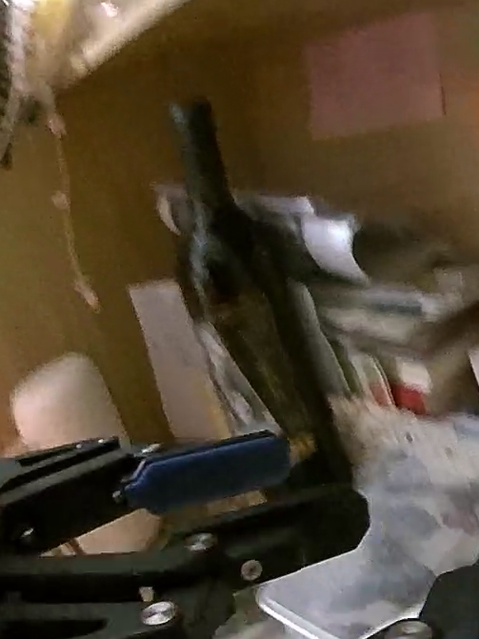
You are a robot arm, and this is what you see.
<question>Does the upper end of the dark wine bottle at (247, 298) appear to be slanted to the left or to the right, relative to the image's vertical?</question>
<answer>To the left</answer>
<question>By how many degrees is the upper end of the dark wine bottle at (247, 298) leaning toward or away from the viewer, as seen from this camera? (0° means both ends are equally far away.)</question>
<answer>5 deg toward the viewer</answer>
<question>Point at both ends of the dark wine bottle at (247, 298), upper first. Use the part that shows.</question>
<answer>(177, 102) and (342, 484)</answer>
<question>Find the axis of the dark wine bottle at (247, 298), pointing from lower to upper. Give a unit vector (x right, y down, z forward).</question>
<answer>[-0.45, -0.89, -0.11]</answer>
